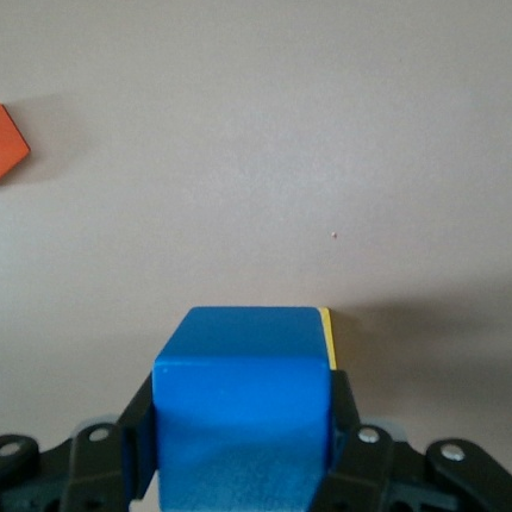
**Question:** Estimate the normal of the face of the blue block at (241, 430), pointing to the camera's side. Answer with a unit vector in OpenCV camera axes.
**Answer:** (-0.09, 0.12, -0.99)

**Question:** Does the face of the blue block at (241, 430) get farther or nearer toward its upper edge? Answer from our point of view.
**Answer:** nearer

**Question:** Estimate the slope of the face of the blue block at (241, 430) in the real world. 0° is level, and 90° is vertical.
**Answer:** 11 degrees

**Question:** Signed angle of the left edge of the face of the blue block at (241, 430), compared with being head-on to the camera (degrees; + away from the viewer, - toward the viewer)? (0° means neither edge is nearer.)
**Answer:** 7

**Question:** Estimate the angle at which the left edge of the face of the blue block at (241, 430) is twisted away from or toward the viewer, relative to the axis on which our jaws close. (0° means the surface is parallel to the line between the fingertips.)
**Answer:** away by 3 degrees

